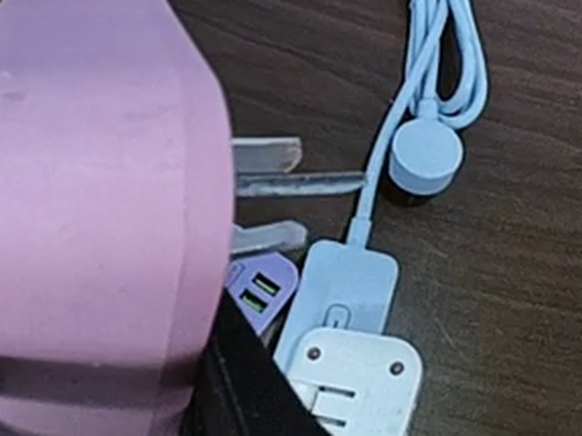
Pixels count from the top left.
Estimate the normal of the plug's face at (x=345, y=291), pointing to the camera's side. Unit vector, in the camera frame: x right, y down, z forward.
(0.08, -0.30, -0.95)
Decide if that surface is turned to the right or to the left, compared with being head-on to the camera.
right
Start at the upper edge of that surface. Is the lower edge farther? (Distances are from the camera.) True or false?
false
